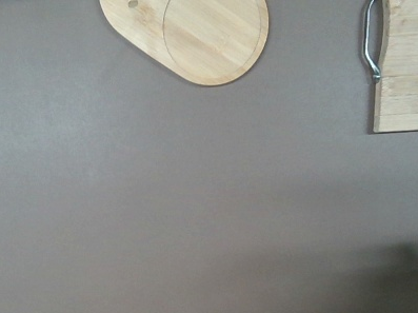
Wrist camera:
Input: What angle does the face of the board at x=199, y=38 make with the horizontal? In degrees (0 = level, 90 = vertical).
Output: 1 degree.
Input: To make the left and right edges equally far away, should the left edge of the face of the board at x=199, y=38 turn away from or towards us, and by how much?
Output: Turn it away from us by 2 degrees.
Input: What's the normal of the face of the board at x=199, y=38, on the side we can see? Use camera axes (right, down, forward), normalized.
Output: (0.05, 0.02, -1.00)
